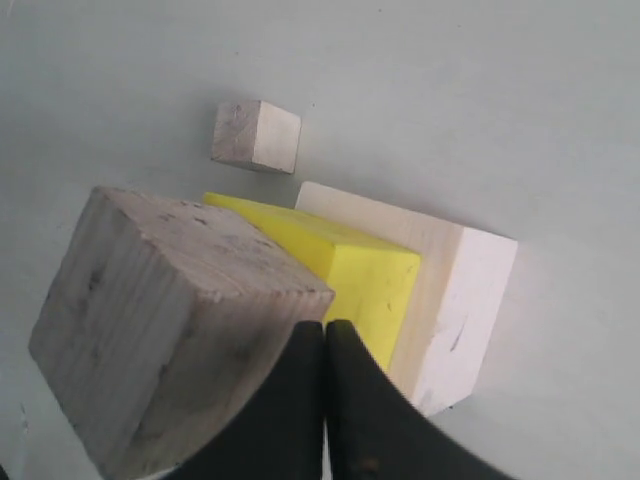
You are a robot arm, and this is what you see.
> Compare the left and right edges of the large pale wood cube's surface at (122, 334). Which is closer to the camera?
right
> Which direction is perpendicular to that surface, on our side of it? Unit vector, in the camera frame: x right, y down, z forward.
(-0.56, -0.10, -0.82)
